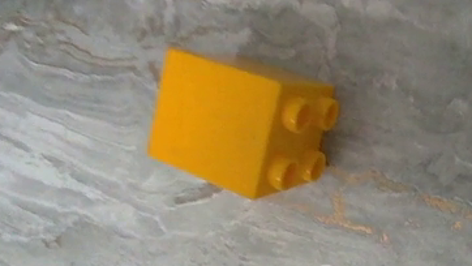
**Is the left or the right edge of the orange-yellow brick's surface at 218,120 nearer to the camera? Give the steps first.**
Normal (right, down, forward): (-0.58, 0.05, -0.81)
Result: right

